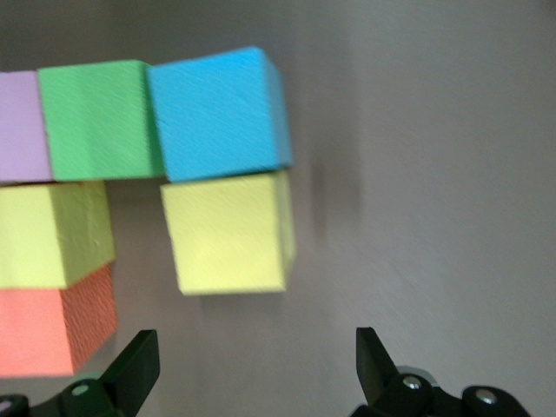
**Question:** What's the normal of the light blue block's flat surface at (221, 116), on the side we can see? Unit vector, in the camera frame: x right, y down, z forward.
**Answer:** (-0.13, 0.16, -0.98)

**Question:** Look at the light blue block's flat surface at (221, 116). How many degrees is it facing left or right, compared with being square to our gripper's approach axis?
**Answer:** 8 deg left

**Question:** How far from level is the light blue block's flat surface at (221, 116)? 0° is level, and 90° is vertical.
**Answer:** 1 deg

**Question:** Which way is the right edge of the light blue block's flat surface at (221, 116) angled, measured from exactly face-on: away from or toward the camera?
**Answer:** toward the camera

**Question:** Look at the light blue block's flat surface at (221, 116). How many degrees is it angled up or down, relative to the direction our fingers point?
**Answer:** 3 deg down

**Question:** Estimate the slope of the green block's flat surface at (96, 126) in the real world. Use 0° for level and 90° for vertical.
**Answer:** 1 deg

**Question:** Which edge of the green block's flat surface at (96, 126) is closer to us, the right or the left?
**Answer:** the right edge

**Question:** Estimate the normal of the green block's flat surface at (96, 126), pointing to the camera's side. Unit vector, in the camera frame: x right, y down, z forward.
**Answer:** (-0.12, 0.18, -0.98)

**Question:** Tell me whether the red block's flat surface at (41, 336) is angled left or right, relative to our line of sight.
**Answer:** left

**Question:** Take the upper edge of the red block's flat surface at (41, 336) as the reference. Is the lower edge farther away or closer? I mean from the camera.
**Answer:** farther away

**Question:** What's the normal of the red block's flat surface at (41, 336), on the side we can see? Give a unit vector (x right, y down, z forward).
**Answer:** (-0.07, 0.17, -0.98)

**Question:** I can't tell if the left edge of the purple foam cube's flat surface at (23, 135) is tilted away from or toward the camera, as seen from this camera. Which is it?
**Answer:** away from the camera

